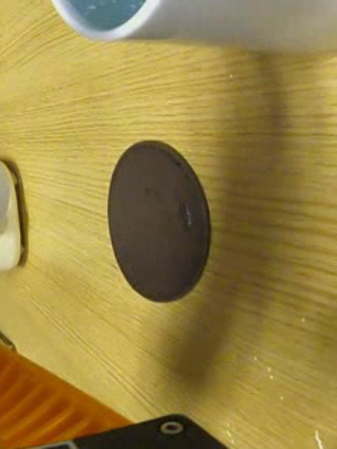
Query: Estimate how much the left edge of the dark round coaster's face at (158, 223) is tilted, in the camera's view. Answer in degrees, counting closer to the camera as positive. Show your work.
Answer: Normal (right, down, forward): [-0.75, 0.13, -0.65]
Result: -51
